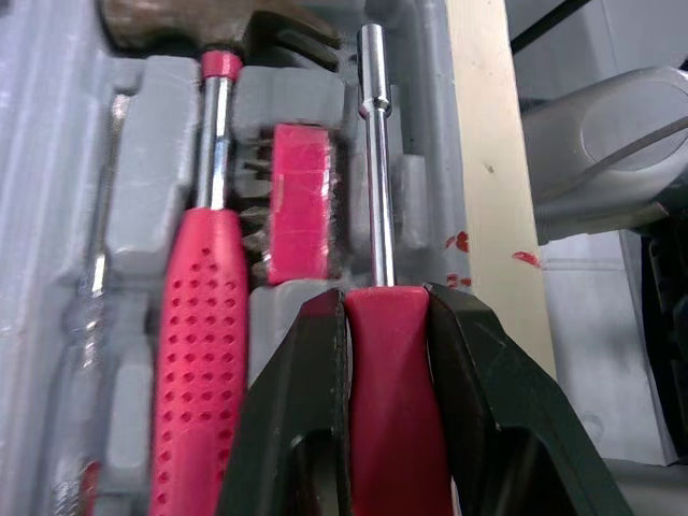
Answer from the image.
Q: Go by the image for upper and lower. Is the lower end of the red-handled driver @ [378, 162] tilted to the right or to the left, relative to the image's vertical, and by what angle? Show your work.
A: Ends: lower [384, 286]; upper [371, 23]
Result: 3 degrees right.
